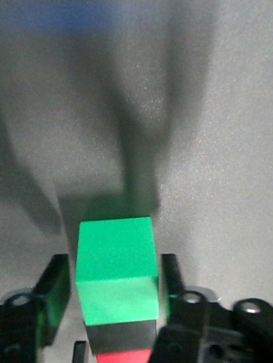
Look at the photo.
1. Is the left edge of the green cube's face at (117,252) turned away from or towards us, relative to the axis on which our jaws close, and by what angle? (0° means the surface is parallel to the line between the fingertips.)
Towards by 1 degree.
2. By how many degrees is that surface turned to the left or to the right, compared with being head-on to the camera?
Left by 3 degrees.
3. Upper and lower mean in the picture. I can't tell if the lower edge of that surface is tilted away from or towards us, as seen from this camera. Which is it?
Towards.
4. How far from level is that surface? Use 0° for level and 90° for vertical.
85 degrees.
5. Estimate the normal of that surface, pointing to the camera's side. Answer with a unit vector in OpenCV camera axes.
[0.00, -0.81, -0.58]
